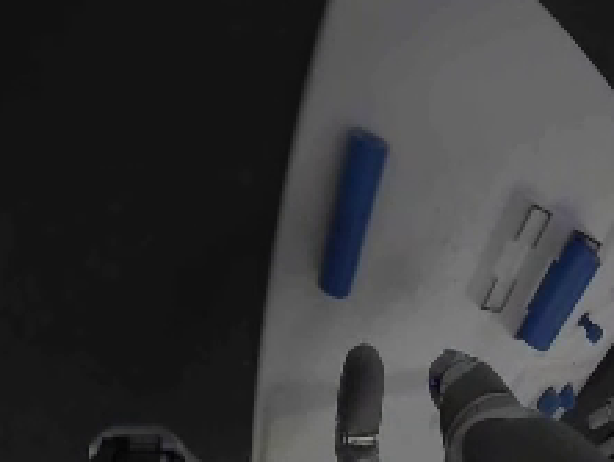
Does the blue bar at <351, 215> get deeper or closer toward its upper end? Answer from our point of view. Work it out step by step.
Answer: Ends: upper <372, 133>; lower <333, 296>
Axis, lower to upper (right, down, forward): [0.20, -0.90, -0.39]
Result: Closer.
